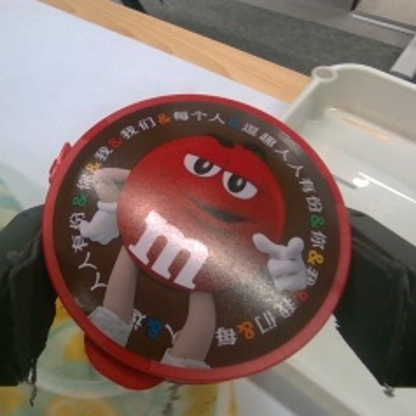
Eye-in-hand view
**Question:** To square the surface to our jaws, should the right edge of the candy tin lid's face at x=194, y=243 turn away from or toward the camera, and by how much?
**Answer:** turn it 1° toward the camera

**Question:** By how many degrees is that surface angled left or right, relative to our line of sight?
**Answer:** 7° right

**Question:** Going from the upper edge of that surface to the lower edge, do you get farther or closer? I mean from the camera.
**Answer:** closer

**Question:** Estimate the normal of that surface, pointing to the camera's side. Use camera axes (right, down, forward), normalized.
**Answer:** x=0.15, y=-0.36, z=-0.92

